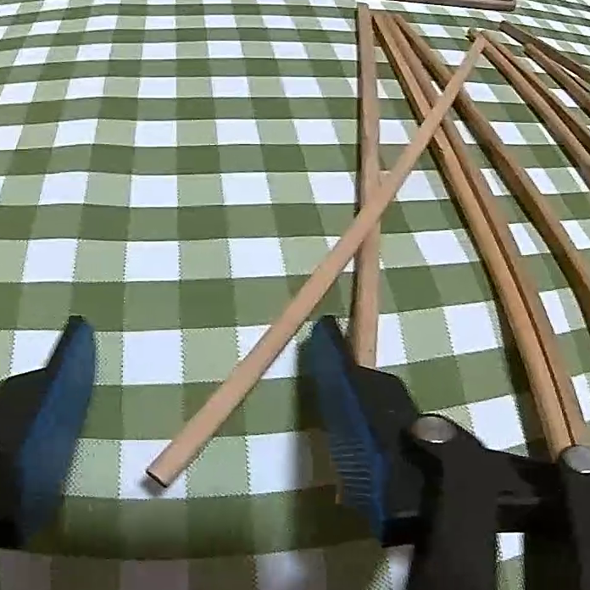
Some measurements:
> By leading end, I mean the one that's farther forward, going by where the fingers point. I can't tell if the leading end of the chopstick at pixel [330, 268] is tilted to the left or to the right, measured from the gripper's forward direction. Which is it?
To the right
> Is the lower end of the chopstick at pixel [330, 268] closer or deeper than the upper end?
Closer
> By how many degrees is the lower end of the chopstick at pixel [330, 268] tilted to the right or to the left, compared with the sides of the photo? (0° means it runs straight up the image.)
To the left by 37°
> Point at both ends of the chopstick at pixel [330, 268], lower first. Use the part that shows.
[154, 480] and [484, 39]
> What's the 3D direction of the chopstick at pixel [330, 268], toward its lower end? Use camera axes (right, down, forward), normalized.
(-0.53, 0.66, -0.53)
